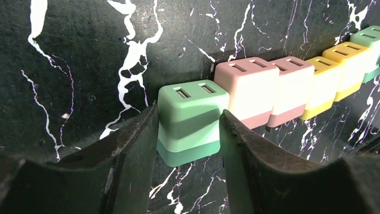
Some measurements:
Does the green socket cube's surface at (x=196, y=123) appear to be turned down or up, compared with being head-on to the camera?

down

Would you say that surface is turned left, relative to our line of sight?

no

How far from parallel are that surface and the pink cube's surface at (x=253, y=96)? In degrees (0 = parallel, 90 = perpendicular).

1 deg

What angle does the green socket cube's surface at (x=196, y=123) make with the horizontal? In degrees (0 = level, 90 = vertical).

6 deg

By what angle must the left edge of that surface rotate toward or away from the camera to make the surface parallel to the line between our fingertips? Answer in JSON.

{"turn": "away", "degrees": 29}

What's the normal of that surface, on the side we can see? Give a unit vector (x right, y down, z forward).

(0.48, 0.45, -0.76)

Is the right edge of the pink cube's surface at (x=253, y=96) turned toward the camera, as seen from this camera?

no

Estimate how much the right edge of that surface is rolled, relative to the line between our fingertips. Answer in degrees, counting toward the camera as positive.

-29

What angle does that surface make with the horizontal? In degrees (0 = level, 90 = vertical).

4 deg

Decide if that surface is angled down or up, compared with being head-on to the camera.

down

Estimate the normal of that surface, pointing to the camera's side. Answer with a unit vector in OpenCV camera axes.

(0.48, 0.47, -0.74)

